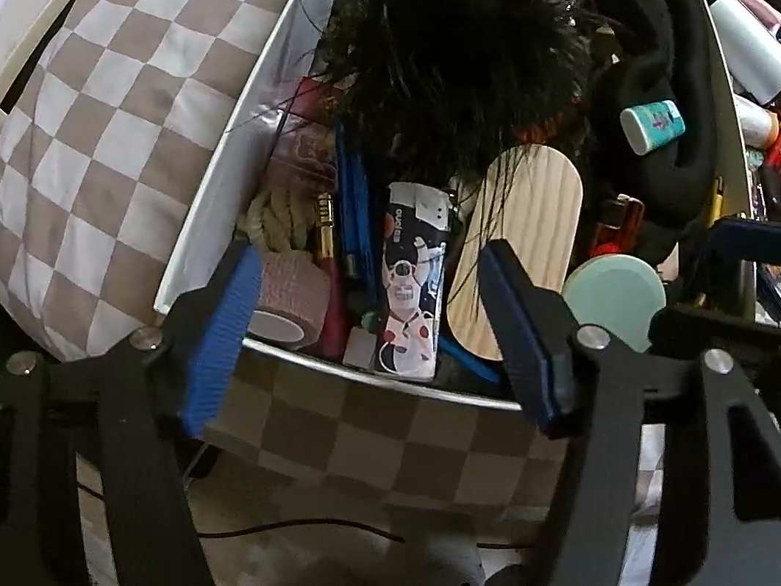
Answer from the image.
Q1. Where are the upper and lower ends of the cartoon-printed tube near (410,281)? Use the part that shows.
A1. (419,182) and (400,379)

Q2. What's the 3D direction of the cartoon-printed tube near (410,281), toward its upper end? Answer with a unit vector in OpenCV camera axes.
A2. [0.09, -0.99, -0.13]

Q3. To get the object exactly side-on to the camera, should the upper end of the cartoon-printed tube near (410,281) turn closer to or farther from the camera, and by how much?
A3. Turn it farther from the camera by 6°.

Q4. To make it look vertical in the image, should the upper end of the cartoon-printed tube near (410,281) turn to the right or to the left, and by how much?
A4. Turn it left by 6°.

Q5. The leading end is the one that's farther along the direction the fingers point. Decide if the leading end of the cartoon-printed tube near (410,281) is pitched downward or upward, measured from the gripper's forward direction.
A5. Up.

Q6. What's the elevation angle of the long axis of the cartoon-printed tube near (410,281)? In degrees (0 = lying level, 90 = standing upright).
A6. 13°.

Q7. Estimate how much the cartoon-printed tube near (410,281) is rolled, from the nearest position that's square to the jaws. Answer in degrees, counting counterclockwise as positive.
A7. -6

